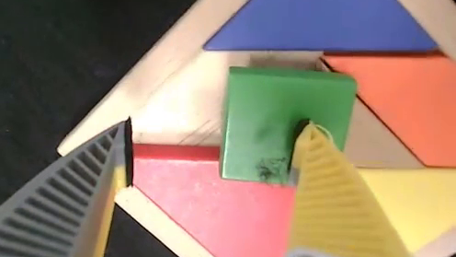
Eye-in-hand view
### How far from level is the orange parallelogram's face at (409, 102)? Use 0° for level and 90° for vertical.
3°.

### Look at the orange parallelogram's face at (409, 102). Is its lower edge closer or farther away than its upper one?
Farther away.

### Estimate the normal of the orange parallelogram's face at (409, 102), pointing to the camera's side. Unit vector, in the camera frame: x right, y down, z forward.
[0.05, 0.48, -0.88]

